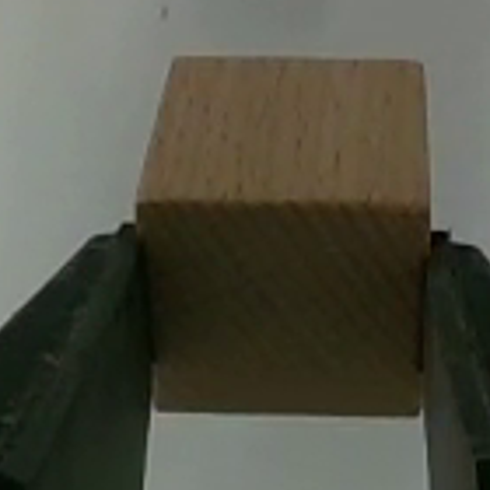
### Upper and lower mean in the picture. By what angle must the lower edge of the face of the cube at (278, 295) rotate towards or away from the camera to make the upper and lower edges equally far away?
turn it towards the camera by 38°

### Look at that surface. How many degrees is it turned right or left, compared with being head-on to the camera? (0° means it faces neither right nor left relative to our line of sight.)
left by 4°

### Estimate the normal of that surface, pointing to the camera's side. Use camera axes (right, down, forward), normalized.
x=-0.07, y=0.58, z=-0.81

